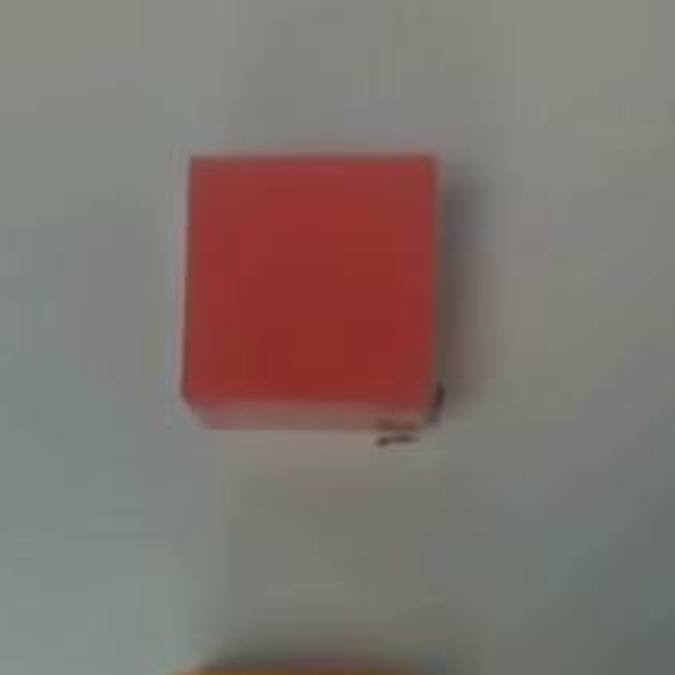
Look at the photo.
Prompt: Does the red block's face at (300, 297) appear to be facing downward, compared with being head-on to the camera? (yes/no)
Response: no

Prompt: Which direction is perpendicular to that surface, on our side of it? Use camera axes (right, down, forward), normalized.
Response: [0.01, -0.18, -0.98]

